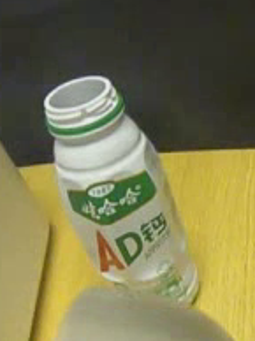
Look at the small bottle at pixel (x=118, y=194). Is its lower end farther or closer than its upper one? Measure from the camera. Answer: farther
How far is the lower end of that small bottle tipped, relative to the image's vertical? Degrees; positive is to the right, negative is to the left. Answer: 22
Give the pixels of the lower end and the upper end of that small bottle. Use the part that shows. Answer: (x=168, y=309) and (x=73, y=79)
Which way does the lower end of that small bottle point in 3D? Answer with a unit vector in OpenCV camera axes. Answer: (0.28, 0.81, 0.51)
